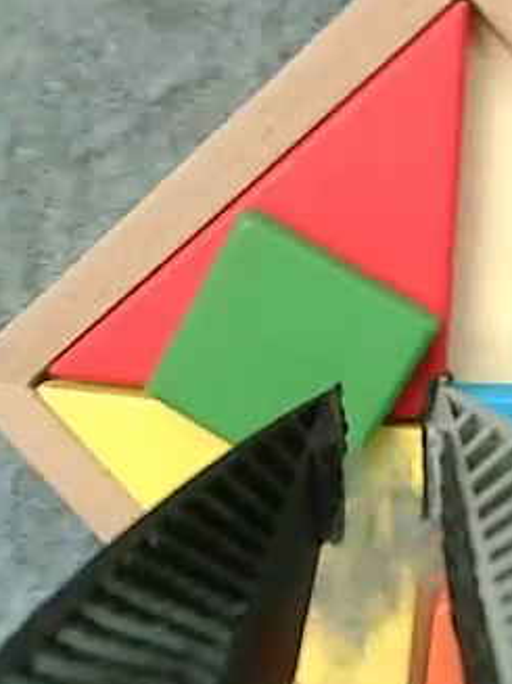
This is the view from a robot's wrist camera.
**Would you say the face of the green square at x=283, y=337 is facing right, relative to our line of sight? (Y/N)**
N

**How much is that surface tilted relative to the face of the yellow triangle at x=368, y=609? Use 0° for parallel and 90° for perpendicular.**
2°

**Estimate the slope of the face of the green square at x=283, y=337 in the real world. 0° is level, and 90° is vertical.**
2°

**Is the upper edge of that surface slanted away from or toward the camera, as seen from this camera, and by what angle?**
12° toward

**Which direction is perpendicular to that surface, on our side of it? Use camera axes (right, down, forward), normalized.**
(-0.26, 0.21, -0.94)

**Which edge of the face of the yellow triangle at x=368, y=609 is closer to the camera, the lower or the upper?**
upper

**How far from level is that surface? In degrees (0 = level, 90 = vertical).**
1°

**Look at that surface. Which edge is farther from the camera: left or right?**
left

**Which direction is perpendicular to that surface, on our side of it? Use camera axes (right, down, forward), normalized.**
(-0.25, 0.24, -0.94)

